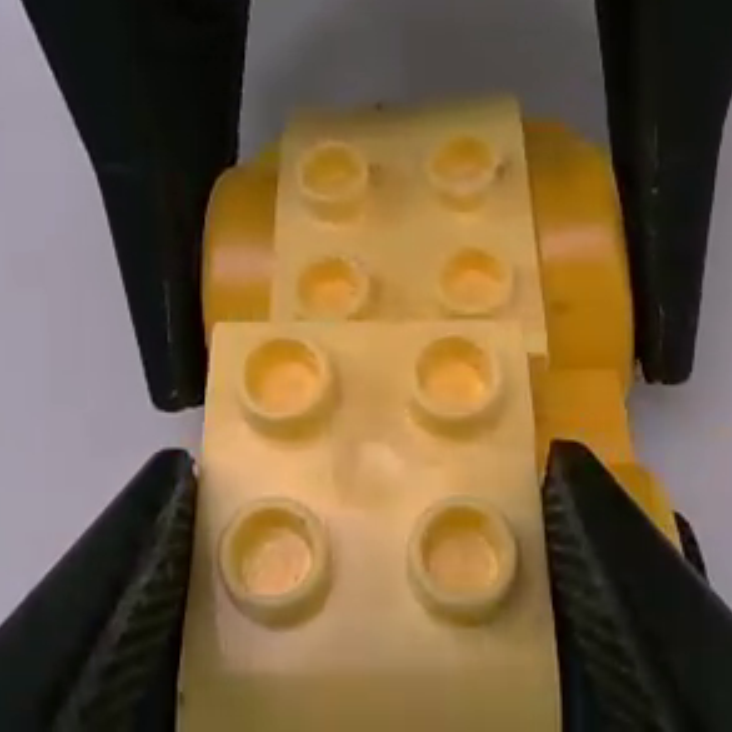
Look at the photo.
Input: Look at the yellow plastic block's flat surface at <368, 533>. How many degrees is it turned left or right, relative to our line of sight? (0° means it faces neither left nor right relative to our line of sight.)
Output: left by 5°
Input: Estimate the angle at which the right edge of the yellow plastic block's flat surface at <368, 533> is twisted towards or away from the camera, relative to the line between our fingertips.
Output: towards the camera by 4°
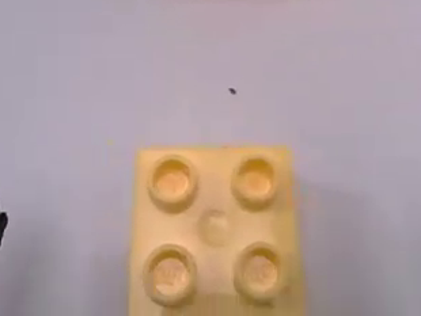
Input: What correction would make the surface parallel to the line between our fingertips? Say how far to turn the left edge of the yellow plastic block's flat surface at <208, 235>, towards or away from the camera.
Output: turn it away from the camera by 6°
